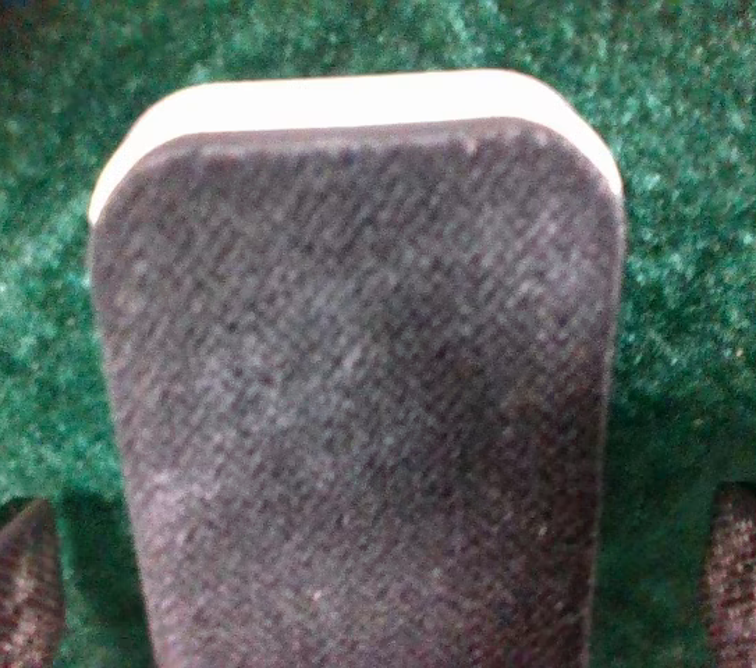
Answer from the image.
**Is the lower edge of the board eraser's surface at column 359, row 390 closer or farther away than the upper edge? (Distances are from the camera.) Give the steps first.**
Normal (right, down, forward): [0.04, 0.37, -0.93]
Result: farther away

